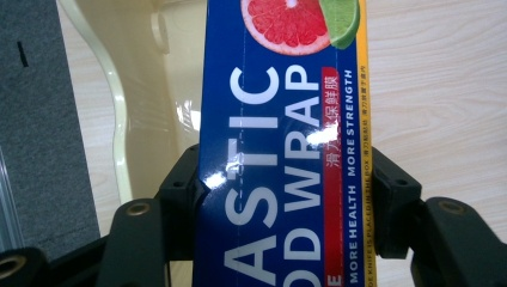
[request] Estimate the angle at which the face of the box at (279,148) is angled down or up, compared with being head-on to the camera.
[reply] up by 7 degrees
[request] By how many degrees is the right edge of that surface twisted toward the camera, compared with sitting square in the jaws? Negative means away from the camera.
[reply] 1
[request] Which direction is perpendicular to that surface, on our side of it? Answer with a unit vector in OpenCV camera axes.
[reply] [-0.01, -0.14, -0.99]
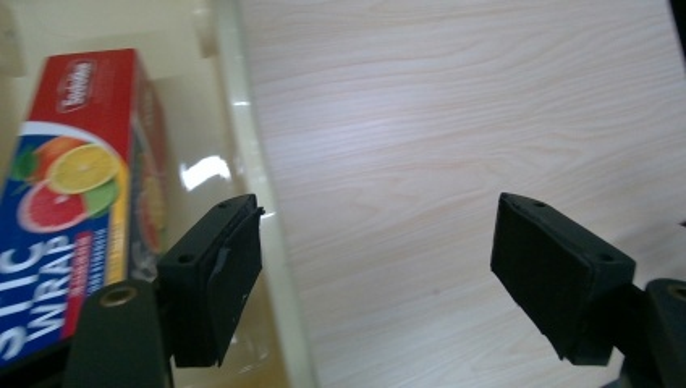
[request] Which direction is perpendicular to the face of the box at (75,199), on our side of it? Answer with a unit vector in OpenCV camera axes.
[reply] [0.13, -0.60, -0.79]
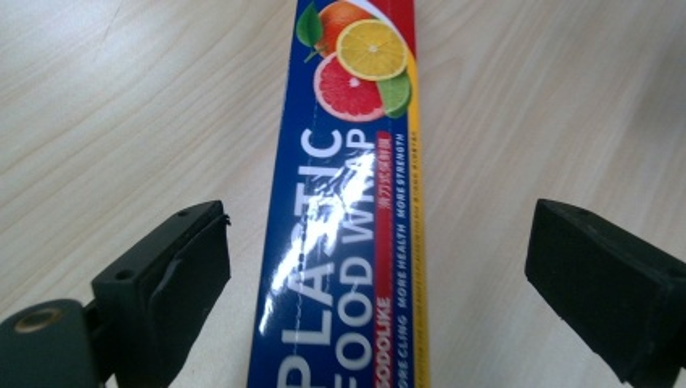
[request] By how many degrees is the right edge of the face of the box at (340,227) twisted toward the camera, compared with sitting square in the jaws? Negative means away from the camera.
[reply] -3
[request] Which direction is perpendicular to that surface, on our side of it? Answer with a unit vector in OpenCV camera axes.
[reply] [0.05, -0.37, -0.93]
